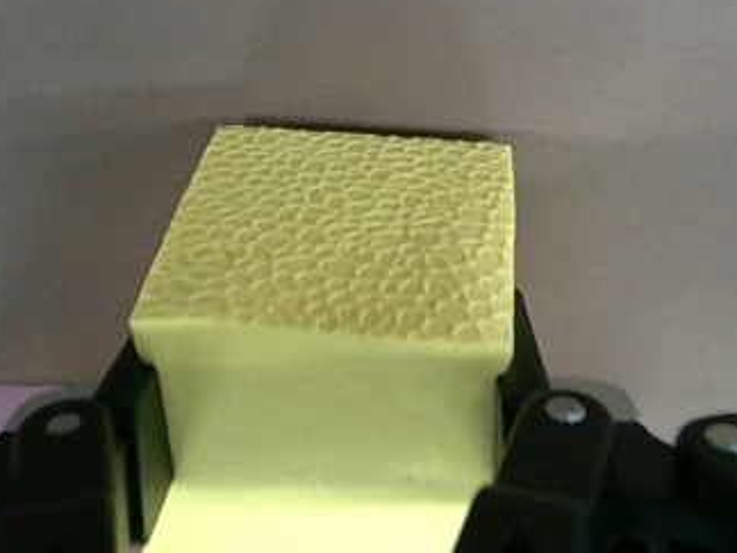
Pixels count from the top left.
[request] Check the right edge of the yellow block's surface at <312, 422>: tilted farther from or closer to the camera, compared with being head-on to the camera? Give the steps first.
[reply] Normal (right, down, forward): [-0.11, 0.56, -0.82]
Result: closer
